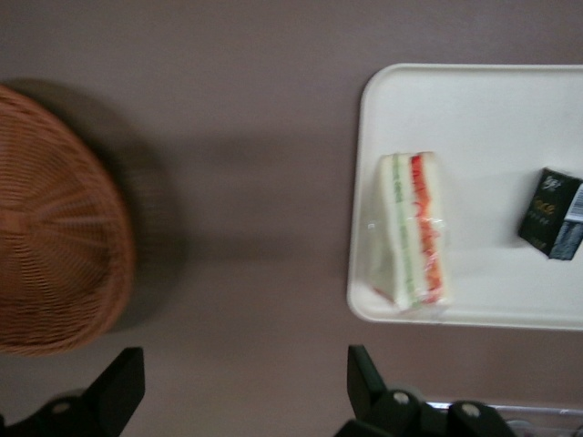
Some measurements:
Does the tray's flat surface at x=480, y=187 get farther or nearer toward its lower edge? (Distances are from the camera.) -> farther
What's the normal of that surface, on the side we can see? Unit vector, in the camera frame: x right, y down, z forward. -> x=-0.08, y=0.32, z=-0.95
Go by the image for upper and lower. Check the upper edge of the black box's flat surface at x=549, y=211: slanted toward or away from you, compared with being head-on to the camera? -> away
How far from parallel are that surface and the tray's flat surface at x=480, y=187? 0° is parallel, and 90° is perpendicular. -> 85°
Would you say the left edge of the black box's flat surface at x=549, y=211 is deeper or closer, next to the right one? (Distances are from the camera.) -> deeper
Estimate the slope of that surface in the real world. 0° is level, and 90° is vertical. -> 85°
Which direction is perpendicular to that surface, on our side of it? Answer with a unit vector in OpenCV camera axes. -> x=-0.99, y=-0.11, z=-0.05
